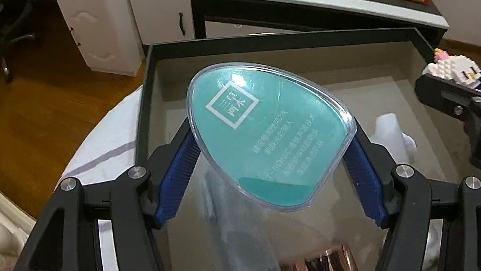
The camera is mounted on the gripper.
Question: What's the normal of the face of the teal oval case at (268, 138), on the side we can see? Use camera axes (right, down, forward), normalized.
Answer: [0.01, -0.29, -0.96]

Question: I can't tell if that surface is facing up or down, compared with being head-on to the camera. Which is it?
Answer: Up.

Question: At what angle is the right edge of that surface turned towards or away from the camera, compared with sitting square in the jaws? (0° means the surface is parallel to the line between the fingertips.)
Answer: 5 degrees away.

